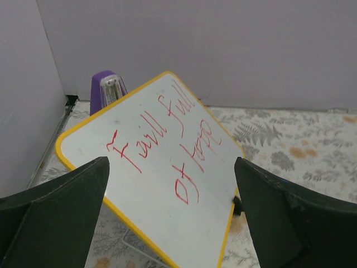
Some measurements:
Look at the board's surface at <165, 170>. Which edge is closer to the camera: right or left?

the left edge

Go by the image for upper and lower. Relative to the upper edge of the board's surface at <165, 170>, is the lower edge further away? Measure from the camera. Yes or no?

no

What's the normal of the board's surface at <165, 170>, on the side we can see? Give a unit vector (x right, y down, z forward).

[0.64, -0.50, -0.58]

